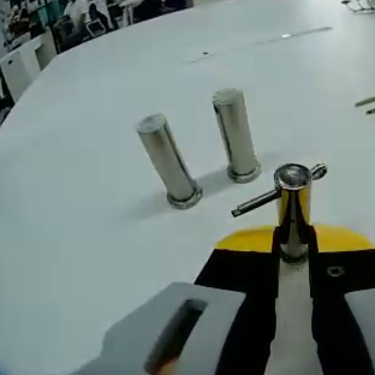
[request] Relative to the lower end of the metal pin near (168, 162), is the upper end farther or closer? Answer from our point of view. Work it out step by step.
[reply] Ends: upper (146, 117); lower (192, 205)
Axis, lower to upper (right, down, forward): (-0.35, -0.64, -0.69)
Result: Closer
